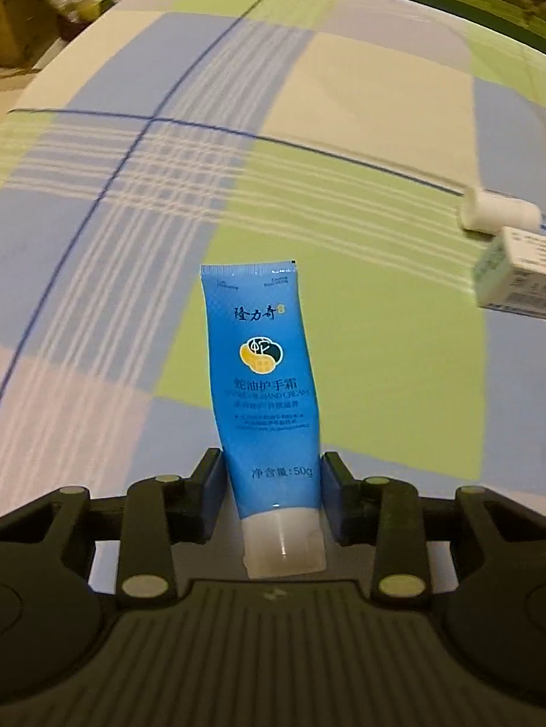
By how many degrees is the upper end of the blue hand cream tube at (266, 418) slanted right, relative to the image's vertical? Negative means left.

-7

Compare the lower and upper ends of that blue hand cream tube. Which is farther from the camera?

Upper

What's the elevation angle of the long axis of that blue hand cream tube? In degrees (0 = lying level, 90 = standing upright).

1°

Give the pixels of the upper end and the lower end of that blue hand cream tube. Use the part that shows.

(248, 260) and (285, 575)

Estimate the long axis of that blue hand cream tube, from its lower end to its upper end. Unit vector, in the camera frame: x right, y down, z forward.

x=-0.12, y=-0.93, z=0.36

